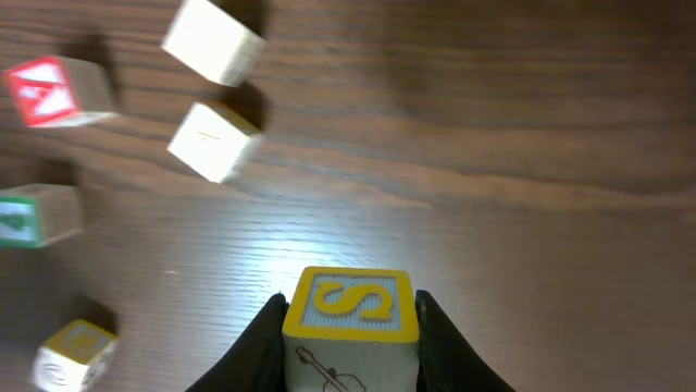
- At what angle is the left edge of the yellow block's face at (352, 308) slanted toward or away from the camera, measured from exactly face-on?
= Toward the camera by 4 degrees
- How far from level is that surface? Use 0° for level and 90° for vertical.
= 83 degrees
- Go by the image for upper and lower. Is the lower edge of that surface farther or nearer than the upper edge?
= Nearer
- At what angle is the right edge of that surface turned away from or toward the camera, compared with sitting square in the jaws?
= Away from the camera by 2 degrees
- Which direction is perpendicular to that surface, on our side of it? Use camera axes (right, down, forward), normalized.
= (0.03, -0.93, -0.35)
